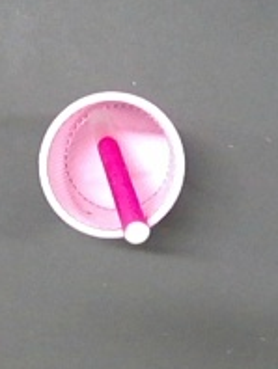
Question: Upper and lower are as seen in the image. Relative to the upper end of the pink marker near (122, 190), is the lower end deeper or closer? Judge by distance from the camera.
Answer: closer

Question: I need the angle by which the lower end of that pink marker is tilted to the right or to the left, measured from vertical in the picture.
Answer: 19° right

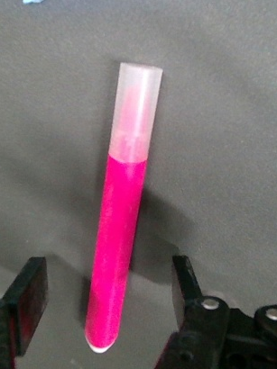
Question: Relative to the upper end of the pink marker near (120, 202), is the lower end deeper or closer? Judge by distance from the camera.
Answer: deeper

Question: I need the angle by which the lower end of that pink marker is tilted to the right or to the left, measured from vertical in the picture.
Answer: 8° left

